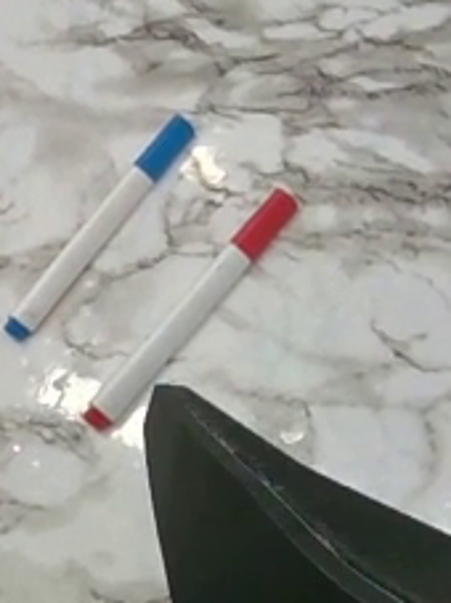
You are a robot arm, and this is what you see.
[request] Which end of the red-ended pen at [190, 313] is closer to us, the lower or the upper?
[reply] Lower.
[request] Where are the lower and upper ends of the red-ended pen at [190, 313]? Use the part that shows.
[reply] [92, 426] and [292, 195]
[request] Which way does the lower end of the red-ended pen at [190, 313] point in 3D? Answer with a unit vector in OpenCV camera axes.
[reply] [-0.63, 0.76, -0.17]
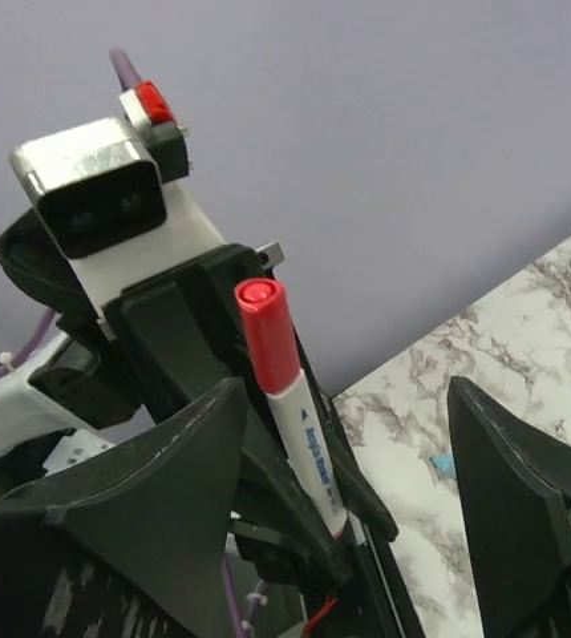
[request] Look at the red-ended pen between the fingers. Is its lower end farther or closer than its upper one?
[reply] Farther.
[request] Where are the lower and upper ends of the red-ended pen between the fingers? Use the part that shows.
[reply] [338, 535] and [250, 279]
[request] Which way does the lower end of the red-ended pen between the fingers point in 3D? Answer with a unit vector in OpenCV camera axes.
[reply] [0.22, 0.73, 0.64]
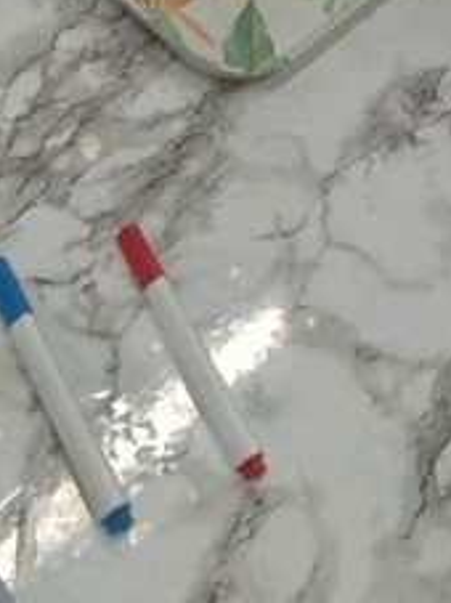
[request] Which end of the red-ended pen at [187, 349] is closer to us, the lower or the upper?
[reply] Lower.
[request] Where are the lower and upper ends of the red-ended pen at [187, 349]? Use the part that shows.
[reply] [255, 480] and [124, 226]
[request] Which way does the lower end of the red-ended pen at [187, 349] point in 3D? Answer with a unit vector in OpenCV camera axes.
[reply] [0.48, 0.85, -0.23]
